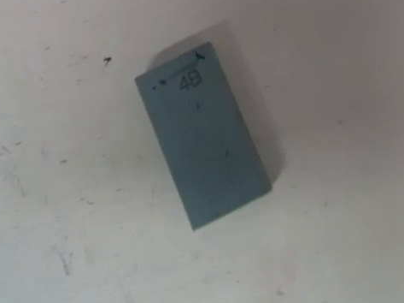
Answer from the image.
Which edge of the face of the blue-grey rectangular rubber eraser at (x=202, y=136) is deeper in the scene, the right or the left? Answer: the left edge
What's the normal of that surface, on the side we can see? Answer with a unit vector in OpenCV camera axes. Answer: (-0.20, 0.08, -0.98)
